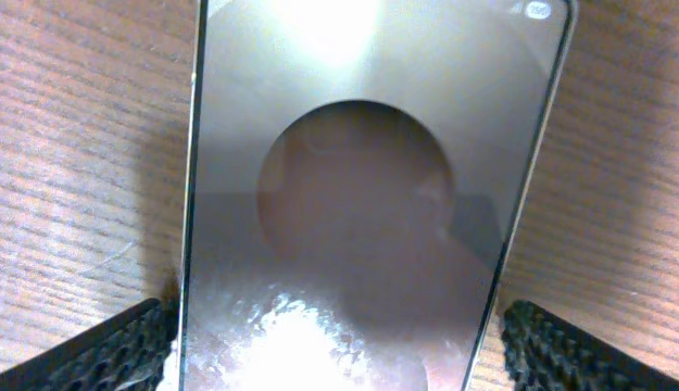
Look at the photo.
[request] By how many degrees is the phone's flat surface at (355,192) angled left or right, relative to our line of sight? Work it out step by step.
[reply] Normal (right, down, forward): [0.04, 0.24, -0.97]
Result: 5° right
